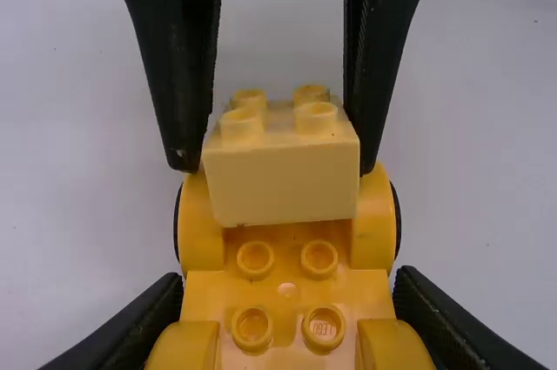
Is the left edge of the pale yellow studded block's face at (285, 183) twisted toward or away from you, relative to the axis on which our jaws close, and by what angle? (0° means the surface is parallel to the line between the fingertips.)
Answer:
1 degree toward
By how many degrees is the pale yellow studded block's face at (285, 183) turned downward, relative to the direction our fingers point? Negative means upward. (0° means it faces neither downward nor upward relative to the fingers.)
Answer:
-1
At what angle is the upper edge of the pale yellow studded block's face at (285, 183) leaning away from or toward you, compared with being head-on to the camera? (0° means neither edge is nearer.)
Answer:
28 degrees toward
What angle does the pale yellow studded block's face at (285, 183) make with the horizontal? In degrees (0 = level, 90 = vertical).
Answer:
64 degrees
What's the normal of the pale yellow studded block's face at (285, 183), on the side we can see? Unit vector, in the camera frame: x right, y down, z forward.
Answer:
[0.00, 0.47, -0.88]
